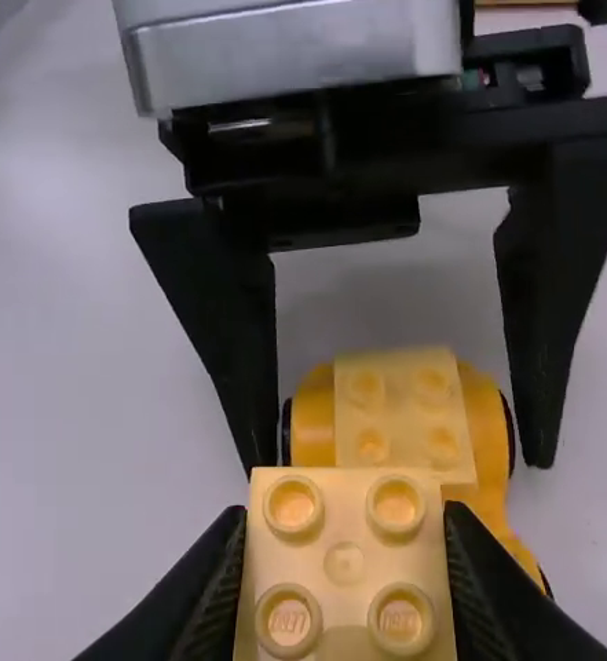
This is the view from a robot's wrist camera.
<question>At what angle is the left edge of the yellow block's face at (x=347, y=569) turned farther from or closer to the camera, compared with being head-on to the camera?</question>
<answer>0°</answer>
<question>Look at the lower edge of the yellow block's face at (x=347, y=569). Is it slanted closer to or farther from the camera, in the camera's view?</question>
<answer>closer to the camera</answer>
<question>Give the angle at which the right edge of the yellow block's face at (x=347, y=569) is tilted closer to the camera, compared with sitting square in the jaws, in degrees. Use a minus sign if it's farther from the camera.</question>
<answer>0</answer>
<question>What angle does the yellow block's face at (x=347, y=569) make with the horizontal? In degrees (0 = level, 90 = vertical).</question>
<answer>4°</answer>
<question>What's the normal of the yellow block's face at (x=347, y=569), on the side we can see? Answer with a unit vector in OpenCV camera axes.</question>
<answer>(-0.07, -0.57, -0.82)</answer>
